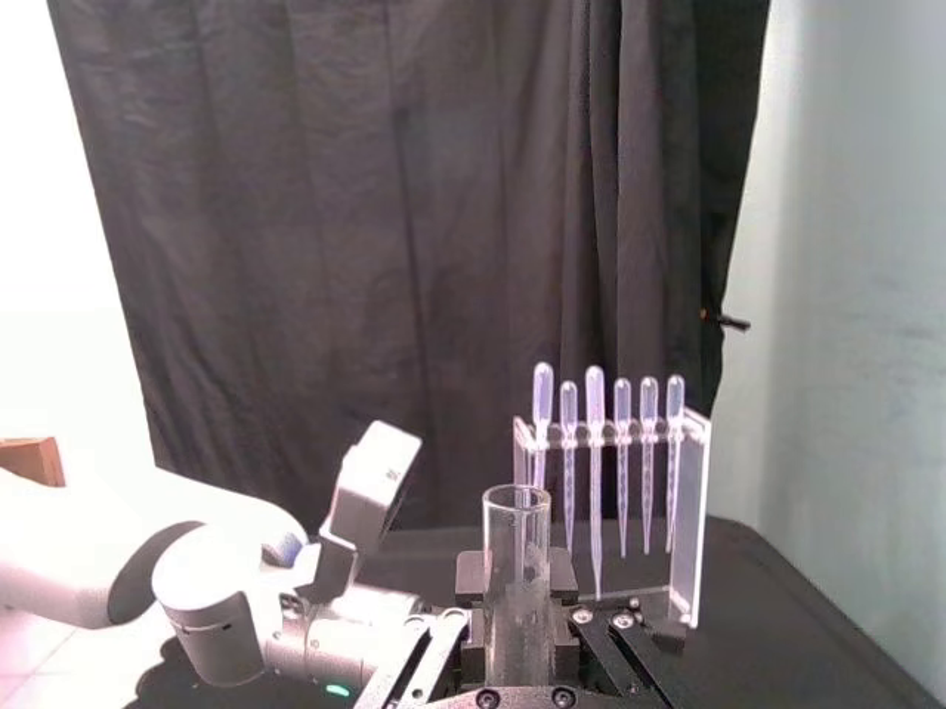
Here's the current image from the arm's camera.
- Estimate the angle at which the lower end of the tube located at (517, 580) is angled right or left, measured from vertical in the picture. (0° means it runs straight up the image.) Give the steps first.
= Ends: lower (512, 686); upper (522, 485)
Result: Left by 3 degrees.
